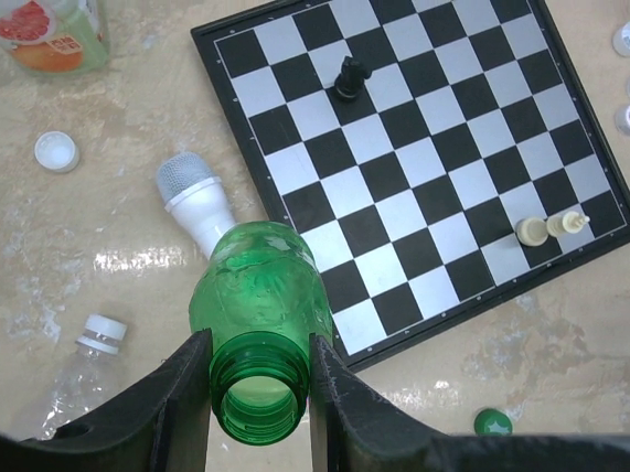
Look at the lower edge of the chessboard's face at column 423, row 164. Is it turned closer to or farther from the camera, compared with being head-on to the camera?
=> closer to the camera
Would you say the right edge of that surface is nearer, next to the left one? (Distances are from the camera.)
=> no
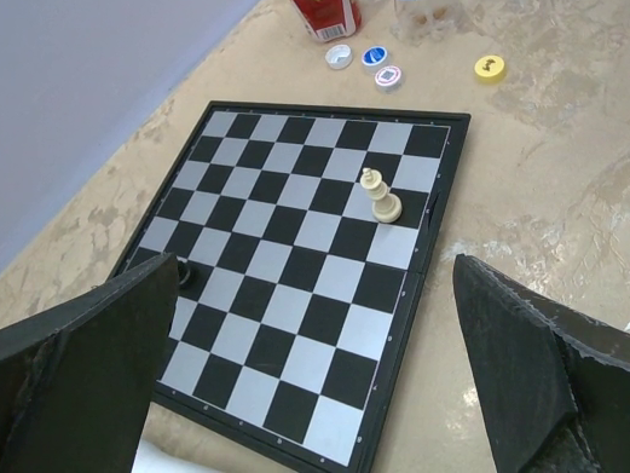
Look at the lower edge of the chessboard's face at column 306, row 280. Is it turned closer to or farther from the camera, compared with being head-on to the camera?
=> closer to the camera
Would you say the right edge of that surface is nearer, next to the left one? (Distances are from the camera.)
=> yes
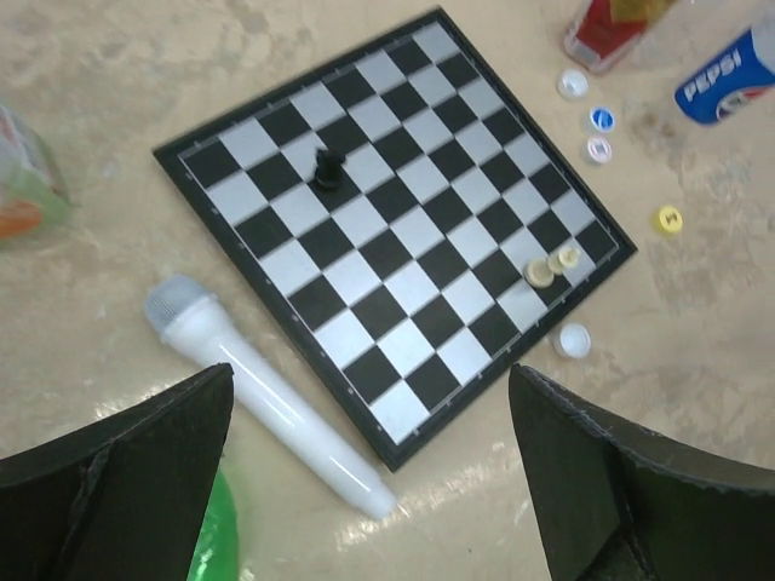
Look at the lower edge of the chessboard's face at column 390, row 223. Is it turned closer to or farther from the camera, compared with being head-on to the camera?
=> closer to the camera
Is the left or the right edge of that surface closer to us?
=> the left edge
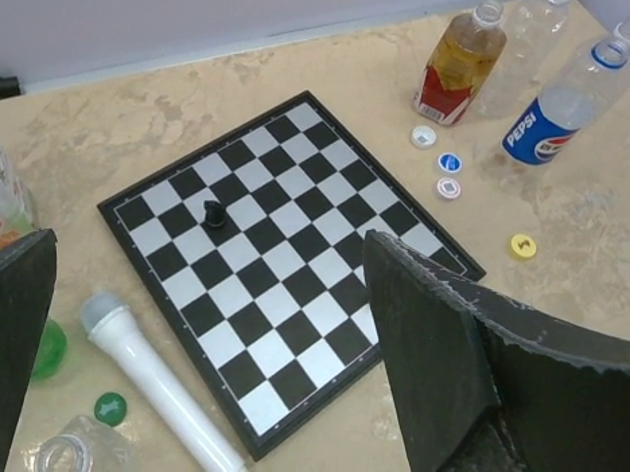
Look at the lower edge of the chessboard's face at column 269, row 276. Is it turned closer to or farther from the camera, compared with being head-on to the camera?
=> closer to the camera
